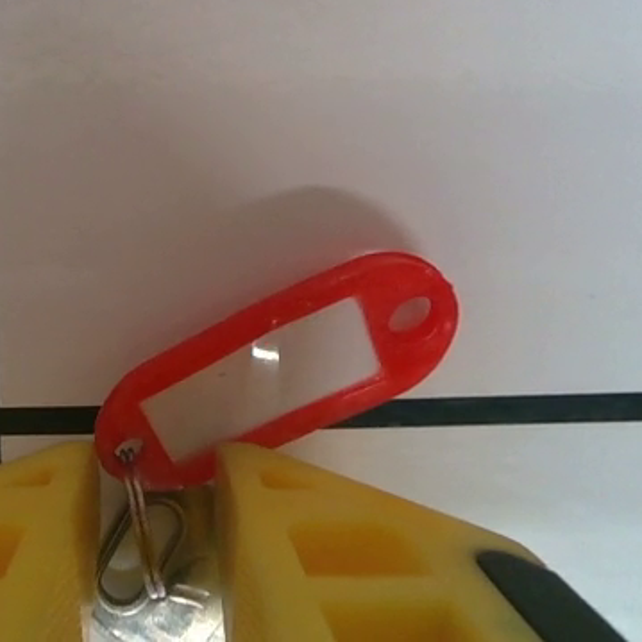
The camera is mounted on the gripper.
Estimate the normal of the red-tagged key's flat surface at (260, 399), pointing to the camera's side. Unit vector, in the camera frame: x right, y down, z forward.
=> [0.22, 0.23, -0.95]
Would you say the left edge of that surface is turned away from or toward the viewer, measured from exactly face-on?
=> toward
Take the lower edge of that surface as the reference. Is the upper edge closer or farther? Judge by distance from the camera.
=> closer
